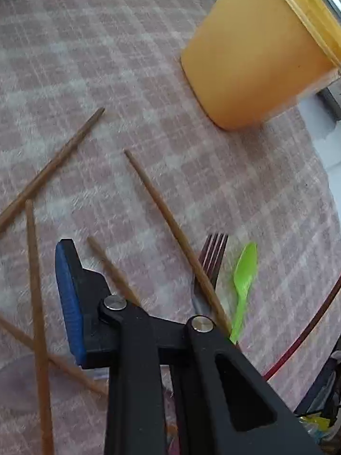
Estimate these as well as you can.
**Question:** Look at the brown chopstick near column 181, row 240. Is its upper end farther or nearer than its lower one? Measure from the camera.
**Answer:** nearer

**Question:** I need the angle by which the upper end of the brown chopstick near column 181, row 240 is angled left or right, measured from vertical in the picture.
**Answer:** 29° left

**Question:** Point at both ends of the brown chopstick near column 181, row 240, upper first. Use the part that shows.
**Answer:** column 125, row 149 and column 228, row 334

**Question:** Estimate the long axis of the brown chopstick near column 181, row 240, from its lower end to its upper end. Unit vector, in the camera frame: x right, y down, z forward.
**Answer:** x=-0.52, y=-0.84, z=-0.16

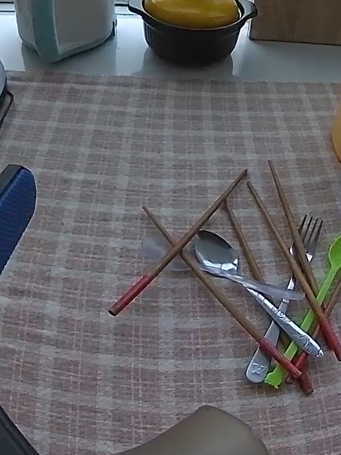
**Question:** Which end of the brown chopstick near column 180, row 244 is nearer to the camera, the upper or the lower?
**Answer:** lower

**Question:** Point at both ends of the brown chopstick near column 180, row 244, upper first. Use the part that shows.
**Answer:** column 246, row 169 and column 110, row 314

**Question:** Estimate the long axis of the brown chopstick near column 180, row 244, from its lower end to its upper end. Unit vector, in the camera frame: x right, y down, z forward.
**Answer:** x=0.59, y=-0.62, z=0.52

